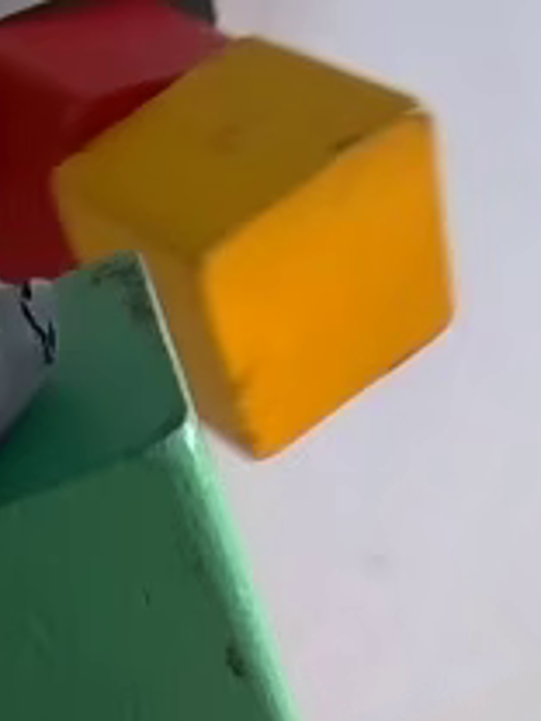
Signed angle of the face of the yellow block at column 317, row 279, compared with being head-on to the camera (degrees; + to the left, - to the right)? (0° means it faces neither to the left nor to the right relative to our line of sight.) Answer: -40
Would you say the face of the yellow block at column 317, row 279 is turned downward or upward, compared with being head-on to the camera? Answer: Down
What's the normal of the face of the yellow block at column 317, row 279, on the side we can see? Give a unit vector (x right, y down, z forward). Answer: [0.59, 0.32, -0.74]
